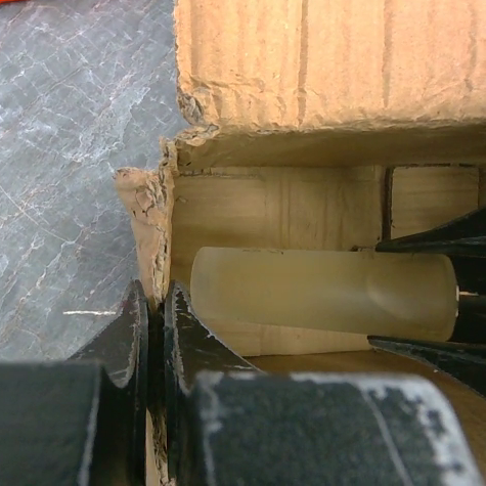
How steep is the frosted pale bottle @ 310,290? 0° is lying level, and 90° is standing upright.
20°
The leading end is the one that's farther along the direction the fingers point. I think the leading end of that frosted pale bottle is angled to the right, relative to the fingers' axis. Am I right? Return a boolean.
False
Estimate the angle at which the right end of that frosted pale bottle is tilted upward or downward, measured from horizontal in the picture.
Downward by 4°
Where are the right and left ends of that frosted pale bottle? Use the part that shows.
457,301 and 190,282
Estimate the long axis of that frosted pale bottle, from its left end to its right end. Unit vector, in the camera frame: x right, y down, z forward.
[0.99, 0.04, -0.17]
